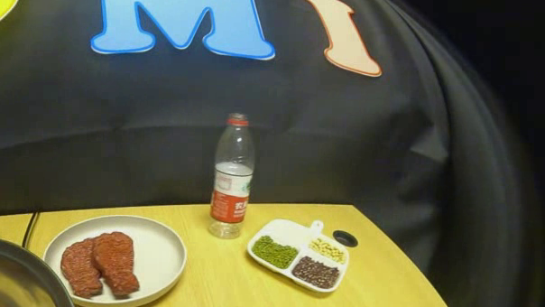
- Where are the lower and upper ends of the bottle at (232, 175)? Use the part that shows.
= (222, 238) and (238, 113)
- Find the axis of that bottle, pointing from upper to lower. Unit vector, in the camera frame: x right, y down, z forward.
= (-0.16, 0.98, 0.06)
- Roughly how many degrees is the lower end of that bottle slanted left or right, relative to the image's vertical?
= left by 8 degrees
